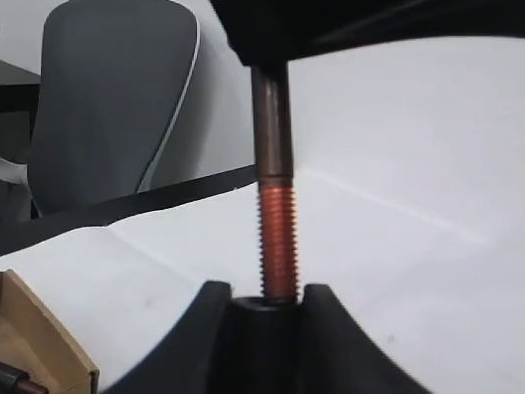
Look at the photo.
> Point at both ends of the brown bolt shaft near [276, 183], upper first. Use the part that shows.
[269, 64] and [282, 301]
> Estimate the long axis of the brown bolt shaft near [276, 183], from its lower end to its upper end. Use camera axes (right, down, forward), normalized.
x=-0.05, y=-0.99, z=0.11
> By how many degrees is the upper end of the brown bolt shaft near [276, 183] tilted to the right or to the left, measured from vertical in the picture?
Left by 3 degrees.
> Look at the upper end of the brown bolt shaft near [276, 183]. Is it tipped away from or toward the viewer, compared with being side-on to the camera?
Away.
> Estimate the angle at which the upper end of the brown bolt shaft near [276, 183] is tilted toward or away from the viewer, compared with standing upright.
Away by 28 degrees.
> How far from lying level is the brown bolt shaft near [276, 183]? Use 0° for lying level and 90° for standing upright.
60 degrees.
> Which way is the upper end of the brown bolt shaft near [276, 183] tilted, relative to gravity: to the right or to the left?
Left.
